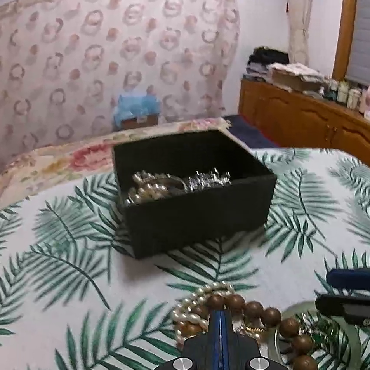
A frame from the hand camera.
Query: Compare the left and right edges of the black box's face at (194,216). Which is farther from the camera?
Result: Right
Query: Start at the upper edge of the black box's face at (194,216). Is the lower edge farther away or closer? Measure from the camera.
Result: Farther away
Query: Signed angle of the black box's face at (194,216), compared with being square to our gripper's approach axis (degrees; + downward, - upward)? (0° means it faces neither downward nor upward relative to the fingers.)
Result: 36
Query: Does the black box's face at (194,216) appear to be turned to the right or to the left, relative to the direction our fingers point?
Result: Right
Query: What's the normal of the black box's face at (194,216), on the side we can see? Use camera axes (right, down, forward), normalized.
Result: x=0.31, y=0.51, z=-0.80
